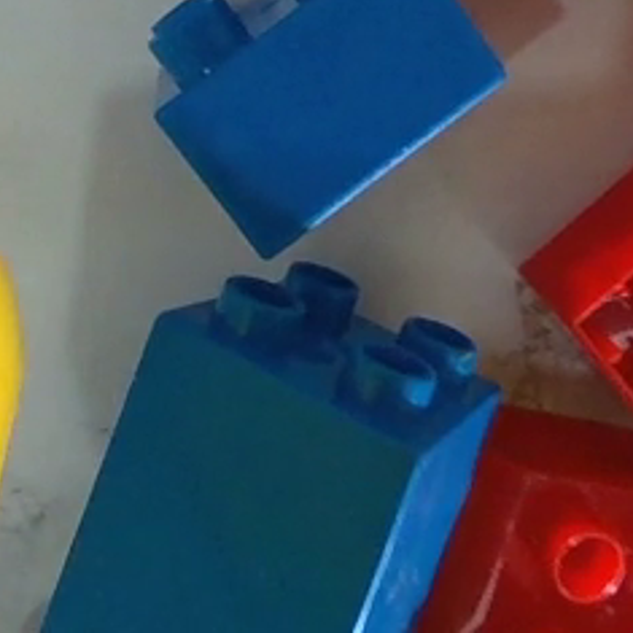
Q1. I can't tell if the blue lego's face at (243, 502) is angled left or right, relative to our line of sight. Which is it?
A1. Left

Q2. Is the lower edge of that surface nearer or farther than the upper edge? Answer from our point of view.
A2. Farther

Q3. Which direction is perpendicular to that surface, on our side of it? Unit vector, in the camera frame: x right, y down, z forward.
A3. (-0.41, 0.14, -0.90)

